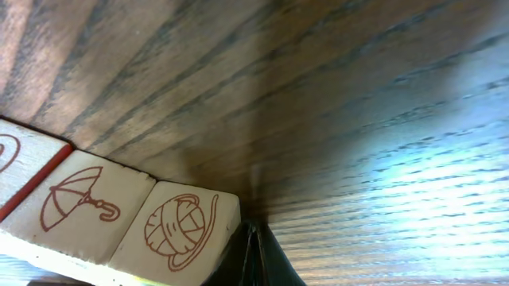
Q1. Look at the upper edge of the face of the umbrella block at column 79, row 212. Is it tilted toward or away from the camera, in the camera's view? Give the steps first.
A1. Normal (right, down, forward): x=0.20, y=-0.53, z=-0.83
Result: Away from the camera.

